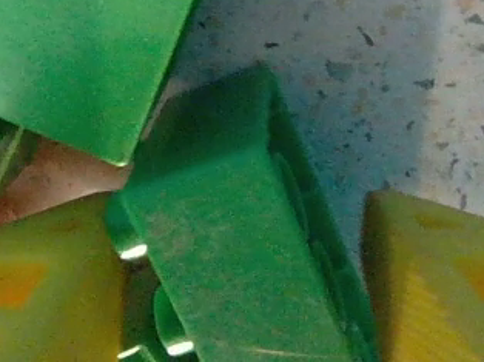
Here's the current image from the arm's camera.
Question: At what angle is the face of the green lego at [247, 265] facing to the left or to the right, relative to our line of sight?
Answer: 3 degrees left

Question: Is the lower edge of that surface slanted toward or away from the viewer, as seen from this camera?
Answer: Away

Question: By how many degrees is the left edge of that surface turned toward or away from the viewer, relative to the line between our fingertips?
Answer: 3 degrees away

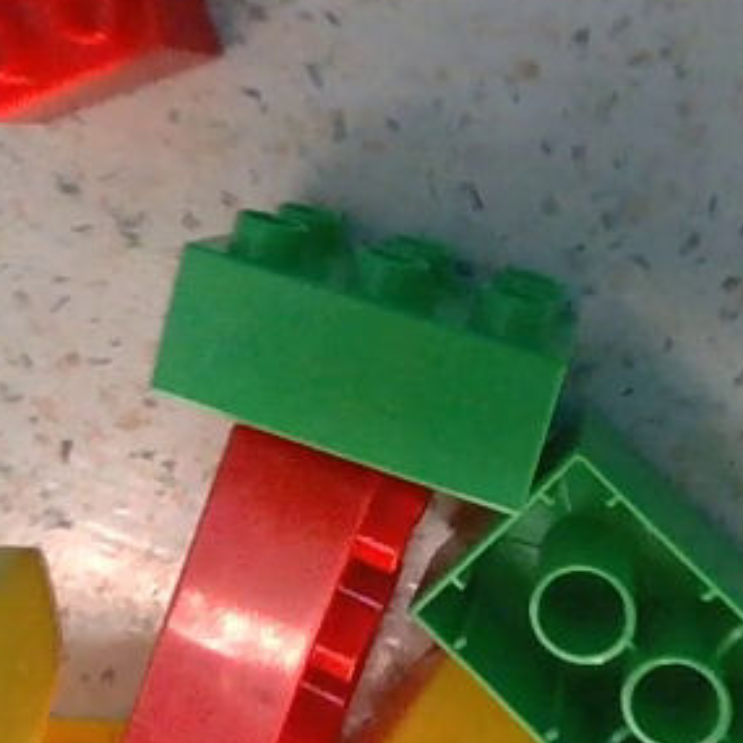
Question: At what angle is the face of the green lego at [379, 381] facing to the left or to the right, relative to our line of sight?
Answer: 14 degrees left

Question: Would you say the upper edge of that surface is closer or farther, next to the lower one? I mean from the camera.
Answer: Closer

